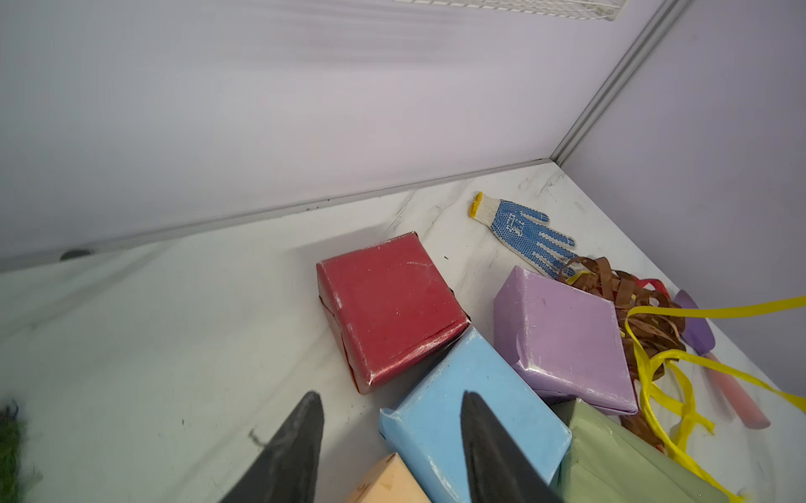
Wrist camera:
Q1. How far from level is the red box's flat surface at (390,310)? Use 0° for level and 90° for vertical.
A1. 1°.

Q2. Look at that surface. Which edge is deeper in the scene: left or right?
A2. Right.

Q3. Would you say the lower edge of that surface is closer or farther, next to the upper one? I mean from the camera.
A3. Closer.

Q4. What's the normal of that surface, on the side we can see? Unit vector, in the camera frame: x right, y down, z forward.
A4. (0.25, -0.55, -0.79)

